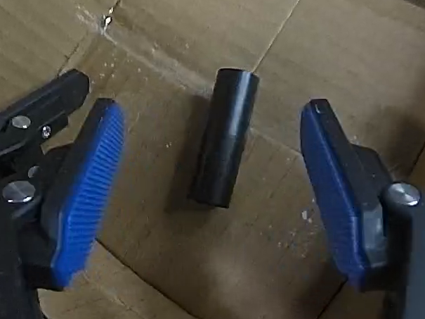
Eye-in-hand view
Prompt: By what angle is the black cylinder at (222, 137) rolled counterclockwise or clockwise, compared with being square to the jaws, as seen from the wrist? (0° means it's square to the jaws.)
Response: 15 degrees CW

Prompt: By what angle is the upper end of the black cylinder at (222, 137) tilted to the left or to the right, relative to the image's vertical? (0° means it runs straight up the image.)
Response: 13 degrees right

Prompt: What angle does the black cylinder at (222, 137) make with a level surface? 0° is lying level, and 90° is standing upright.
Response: 6 degrees

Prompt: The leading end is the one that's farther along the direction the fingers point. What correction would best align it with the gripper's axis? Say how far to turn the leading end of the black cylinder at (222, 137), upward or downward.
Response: turn it 56 degrees down

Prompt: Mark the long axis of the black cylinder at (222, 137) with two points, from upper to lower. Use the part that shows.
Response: (238, 69) and (206, 205)

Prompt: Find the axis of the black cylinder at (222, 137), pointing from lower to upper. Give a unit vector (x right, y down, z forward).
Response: (0.22, -0.97, -0.04)

